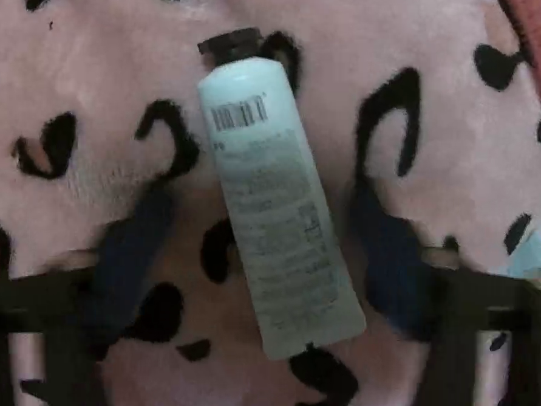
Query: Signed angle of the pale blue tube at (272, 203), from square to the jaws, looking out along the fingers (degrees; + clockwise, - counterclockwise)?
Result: -16
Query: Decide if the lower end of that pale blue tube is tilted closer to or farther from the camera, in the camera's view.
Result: Farther
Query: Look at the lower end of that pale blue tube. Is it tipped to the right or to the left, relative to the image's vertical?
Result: Right
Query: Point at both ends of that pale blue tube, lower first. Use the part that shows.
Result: (316, 351) and (230, 53)
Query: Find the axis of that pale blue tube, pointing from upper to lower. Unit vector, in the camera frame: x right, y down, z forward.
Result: (0.26, 0.90, 0.35)
